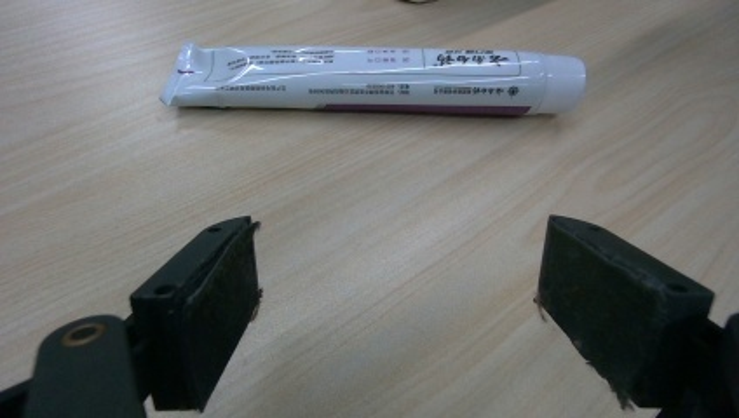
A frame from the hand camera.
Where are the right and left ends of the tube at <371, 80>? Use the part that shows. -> <585, 85> and <156, 76>
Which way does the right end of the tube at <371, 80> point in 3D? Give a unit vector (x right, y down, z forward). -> [1.00, 0.03, -0.02]
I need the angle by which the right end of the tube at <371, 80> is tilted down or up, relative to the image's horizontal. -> down by 1 deg
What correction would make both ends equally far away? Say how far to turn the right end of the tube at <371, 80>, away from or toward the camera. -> turn it away from the camera by 1 deg
